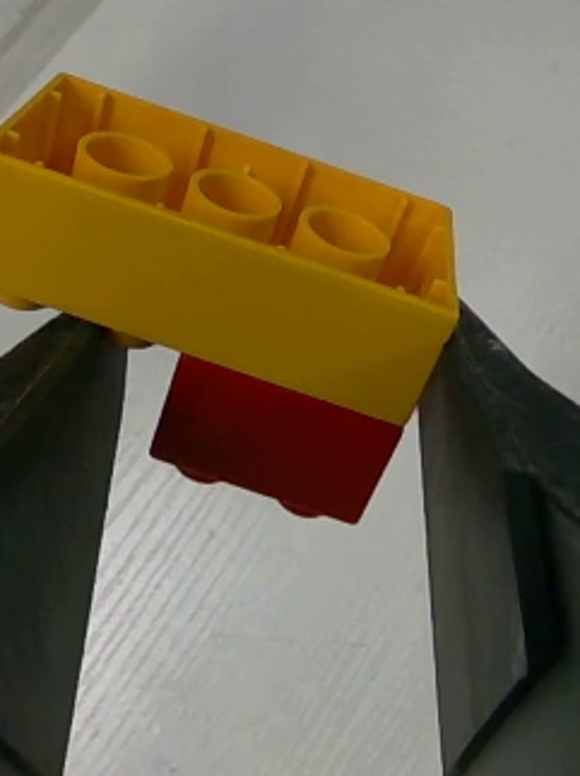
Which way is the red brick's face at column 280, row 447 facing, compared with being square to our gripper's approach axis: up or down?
Up.
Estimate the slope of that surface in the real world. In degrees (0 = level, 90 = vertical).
45 degrees.
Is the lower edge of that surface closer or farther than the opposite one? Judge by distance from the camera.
Farther.
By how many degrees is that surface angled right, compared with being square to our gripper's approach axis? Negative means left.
-7
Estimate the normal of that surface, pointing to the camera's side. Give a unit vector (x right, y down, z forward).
x=-0.13, y=0.55, z=-0.82
